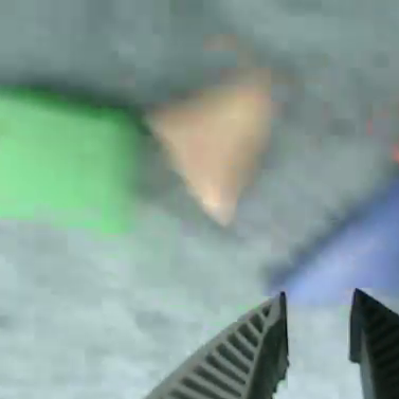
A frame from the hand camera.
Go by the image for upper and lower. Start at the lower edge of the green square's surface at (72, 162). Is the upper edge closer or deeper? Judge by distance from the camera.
closer
